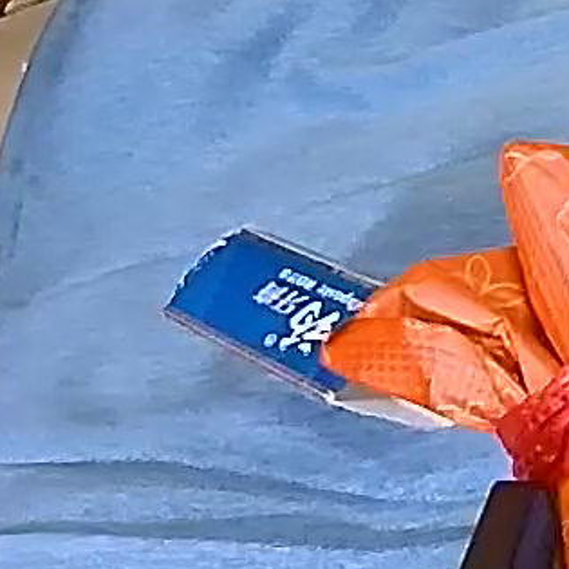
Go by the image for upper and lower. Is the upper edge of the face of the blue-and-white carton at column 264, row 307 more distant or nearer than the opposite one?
More distant.
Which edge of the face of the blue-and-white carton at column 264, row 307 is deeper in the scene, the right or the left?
Left.
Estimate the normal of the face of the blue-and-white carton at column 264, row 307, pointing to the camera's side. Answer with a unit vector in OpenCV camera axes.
x=-0.48, y=-0.62, z=-0.62
